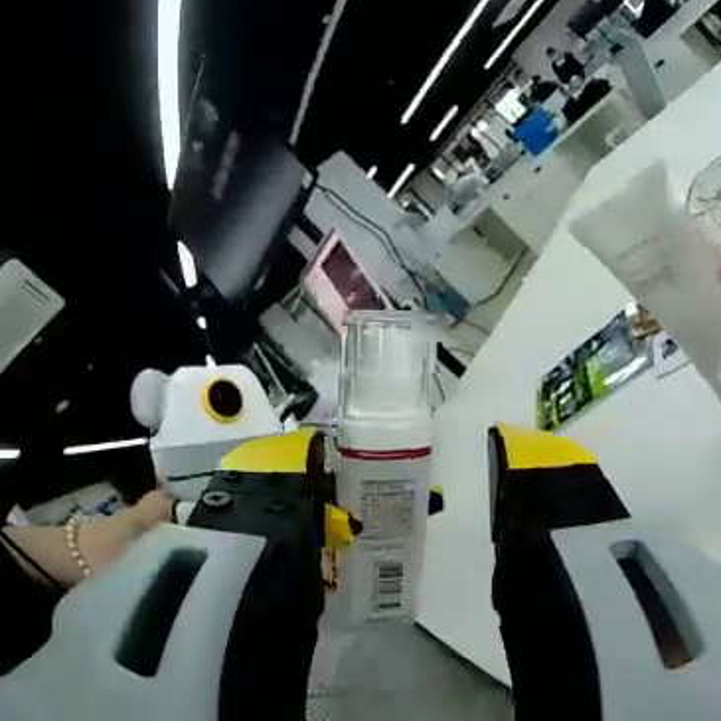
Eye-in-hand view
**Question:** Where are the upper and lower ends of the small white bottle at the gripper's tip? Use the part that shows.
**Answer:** <383, 311> and <389, 625>

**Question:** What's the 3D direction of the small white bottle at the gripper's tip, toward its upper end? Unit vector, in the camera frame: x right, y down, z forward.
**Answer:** [-0.01, -0.99, -0.15]

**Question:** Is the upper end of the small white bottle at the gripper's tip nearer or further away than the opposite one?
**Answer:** Nearer

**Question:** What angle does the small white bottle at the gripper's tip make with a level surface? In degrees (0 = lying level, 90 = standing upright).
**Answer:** 44°

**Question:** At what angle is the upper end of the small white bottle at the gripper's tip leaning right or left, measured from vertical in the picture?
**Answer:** 1° left

